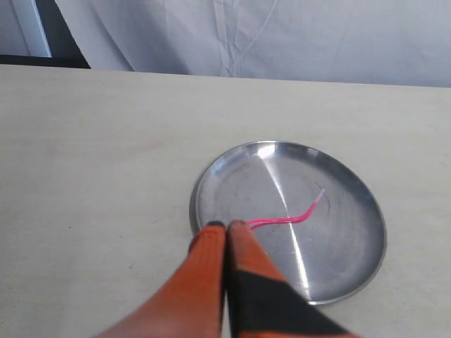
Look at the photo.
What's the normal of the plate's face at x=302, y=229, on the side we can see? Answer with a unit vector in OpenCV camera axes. (0.10, -0.65, -0.76)
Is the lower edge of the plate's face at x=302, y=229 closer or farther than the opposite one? Closer.
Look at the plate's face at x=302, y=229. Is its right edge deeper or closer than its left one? Deeper.
